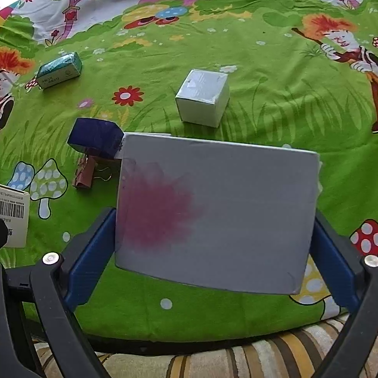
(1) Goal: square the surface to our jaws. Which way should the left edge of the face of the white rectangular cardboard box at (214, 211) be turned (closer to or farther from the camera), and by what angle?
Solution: turn it 6° closer to the camera
